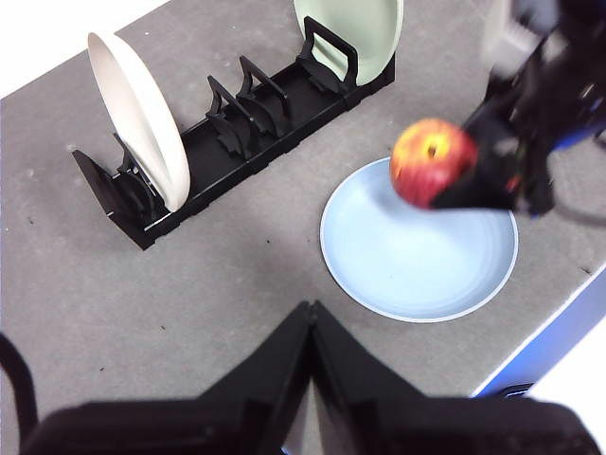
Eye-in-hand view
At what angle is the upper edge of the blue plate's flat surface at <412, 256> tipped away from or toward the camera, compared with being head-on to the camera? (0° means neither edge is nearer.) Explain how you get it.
Normal (right, down, forward): [-0.17, -0.49, -0.86]
Result: Away by 25 deg.

